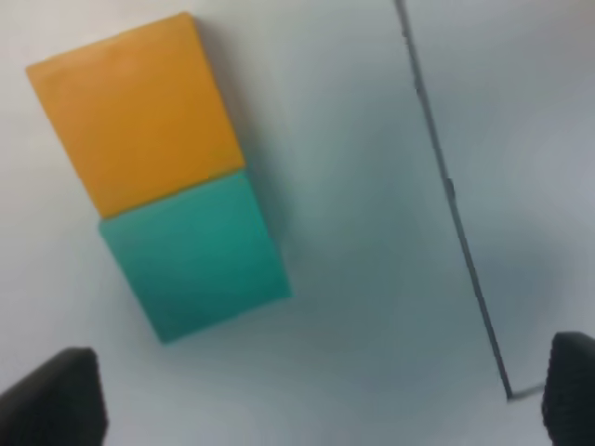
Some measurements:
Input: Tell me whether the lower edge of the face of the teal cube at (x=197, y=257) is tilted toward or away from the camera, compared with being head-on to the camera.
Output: away
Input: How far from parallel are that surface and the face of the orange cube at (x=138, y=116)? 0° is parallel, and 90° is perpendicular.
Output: 7 degrees
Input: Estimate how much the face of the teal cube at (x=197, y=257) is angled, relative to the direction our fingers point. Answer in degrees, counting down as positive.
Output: 1
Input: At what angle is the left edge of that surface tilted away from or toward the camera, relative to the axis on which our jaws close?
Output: 9 degrees toward
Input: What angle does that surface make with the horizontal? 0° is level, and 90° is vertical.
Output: 8 degrees
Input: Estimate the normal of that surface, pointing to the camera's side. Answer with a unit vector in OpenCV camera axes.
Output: [0.18, 0.40, -0.90]
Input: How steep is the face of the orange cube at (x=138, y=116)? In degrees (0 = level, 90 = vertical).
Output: 2 degrees
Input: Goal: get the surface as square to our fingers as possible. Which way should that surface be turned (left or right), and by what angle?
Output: turn it 7 degrees left
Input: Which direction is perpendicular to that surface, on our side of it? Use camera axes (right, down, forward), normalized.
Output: [0.15, 0.28, -0.95]
